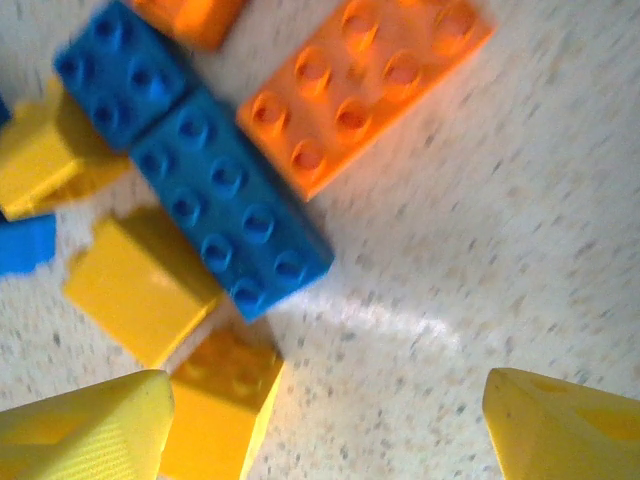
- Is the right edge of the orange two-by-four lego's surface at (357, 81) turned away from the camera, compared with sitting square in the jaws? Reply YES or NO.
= NO
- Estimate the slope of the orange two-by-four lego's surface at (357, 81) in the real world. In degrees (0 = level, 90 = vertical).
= 2°
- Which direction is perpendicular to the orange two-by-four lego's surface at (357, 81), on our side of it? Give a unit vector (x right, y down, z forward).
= [-0.20, 0.22, -0.95]
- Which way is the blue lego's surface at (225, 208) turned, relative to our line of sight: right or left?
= Left
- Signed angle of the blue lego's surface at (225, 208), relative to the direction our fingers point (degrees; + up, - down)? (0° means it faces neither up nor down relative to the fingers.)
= 13
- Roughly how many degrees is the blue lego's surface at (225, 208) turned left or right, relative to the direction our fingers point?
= 7° left
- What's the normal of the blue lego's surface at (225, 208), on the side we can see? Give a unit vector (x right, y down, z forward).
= [-0.13, 0.22, -0.97]
